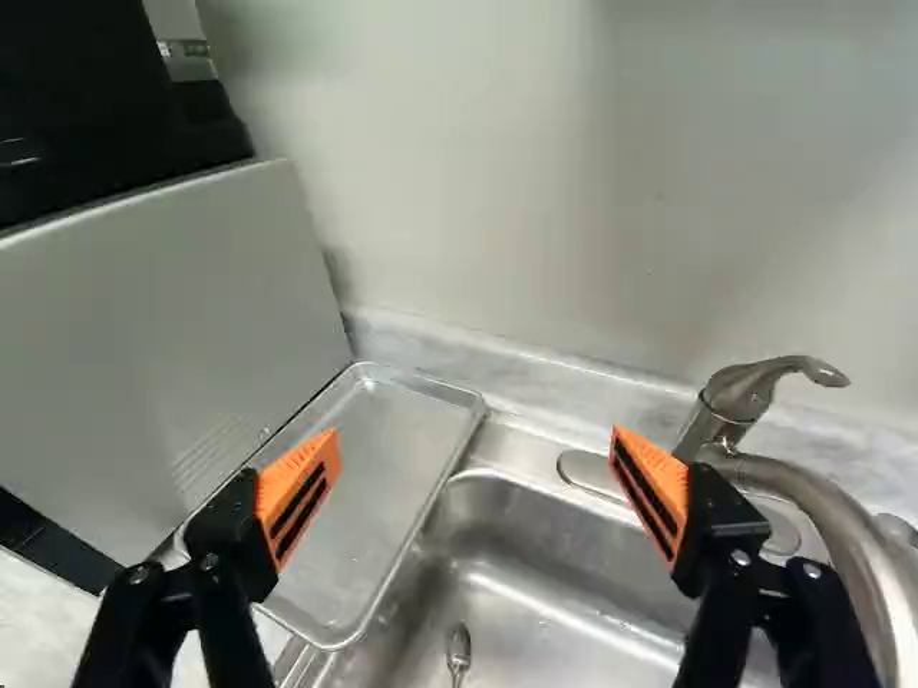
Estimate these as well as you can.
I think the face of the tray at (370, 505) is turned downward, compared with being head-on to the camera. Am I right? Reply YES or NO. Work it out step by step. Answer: Normal (right, down, forward): x=-0.04, y=-0.81, z=-0.59
Result: NO
